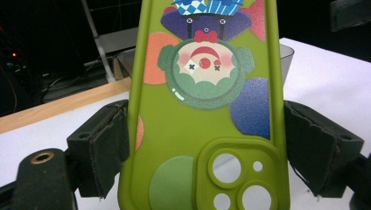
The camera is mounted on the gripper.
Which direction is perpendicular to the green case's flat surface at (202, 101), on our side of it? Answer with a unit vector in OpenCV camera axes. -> (-0.04, -0.21, -0.98)
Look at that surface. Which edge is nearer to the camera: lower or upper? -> Lower
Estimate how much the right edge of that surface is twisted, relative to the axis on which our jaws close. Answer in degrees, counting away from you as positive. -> -2
